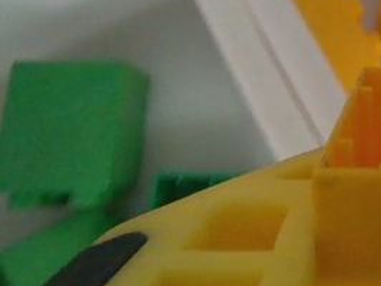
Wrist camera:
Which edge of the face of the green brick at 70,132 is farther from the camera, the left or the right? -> The left edge.
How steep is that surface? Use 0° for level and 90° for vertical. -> 2°.
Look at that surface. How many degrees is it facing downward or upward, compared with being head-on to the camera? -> Upward by 5°.
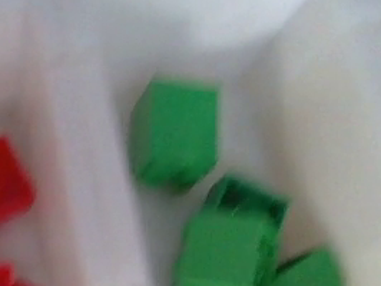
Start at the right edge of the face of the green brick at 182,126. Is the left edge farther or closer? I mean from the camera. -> Closer.
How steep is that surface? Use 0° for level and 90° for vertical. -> 2°.
